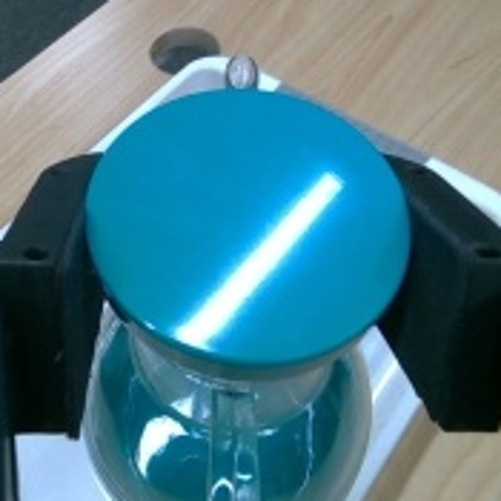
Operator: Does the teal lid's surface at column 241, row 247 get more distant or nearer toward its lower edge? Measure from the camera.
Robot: nearer
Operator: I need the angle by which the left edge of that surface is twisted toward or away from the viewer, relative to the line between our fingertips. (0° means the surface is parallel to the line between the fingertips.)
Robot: 1° toward
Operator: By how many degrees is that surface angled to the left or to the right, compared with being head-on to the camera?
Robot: 7° right
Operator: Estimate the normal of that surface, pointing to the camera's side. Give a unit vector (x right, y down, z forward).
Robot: (0.12, -0.49, -0.86)
